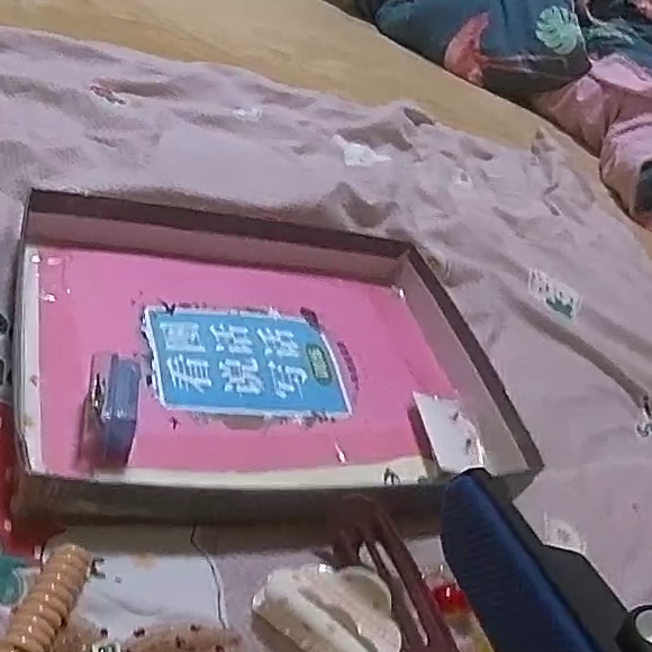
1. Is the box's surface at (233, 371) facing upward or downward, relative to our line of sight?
upward
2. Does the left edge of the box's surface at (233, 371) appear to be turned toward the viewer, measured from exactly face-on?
yes
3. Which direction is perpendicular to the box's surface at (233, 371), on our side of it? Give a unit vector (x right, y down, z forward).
x=0.38, y=-0.72, z=-0.58
